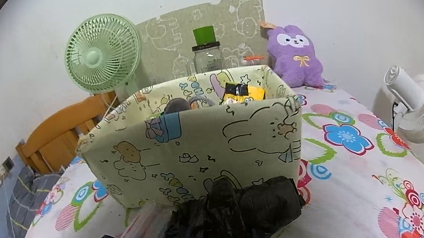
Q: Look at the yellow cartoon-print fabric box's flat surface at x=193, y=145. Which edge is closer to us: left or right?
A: The right edge
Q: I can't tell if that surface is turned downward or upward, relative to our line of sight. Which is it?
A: Down
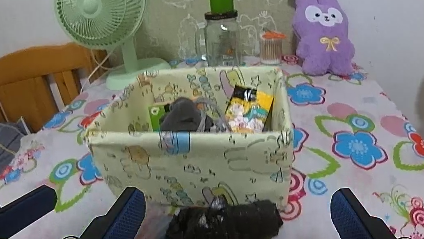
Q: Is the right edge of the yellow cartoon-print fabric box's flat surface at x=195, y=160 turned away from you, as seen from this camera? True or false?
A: False
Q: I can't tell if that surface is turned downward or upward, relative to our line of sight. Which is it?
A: Down
